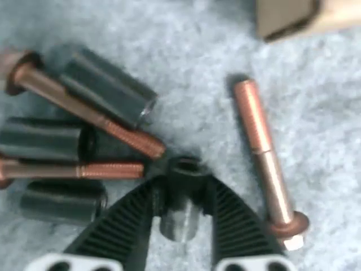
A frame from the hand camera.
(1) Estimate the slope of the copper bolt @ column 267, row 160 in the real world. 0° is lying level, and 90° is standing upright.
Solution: 1 degree.
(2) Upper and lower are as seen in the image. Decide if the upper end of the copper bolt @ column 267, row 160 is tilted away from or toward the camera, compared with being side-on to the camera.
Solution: Toward.
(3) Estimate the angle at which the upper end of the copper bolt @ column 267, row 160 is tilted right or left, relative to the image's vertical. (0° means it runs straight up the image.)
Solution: Left by 17 degrees.
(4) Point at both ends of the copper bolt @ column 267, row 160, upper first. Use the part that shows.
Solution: column 242, row 81 and column 294, row 249
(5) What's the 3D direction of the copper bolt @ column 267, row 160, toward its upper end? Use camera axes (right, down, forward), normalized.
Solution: (-0.35, -0.91, -0.23)
